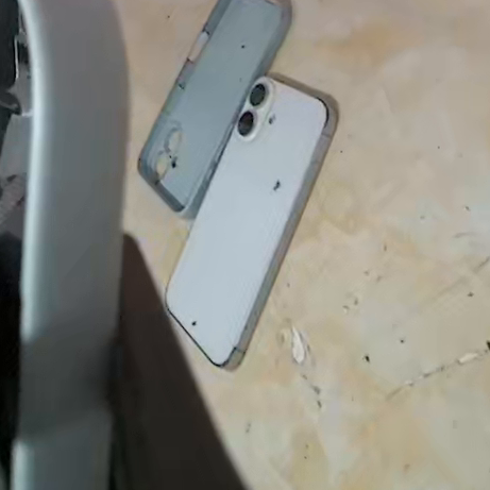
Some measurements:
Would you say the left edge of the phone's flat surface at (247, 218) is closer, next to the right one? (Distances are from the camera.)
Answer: No.
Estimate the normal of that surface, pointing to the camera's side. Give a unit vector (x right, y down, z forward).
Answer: (-0.70, -0.27, -0.66)
